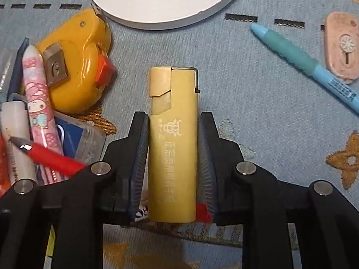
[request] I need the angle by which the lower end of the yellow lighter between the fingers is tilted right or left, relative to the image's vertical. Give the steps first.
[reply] Ends: lower (172, 224); upper (175, 66)
Result: Left by 1 degree.
